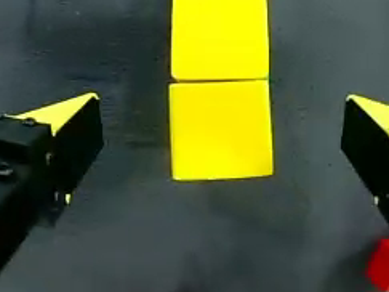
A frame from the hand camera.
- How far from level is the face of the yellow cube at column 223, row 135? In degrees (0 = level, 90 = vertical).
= 1°
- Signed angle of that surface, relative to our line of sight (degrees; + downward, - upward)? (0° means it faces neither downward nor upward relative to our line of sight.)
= 5
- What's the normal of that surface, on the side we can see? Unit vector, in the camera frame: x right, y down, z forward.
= (-0.01, 0.11, -0.99)
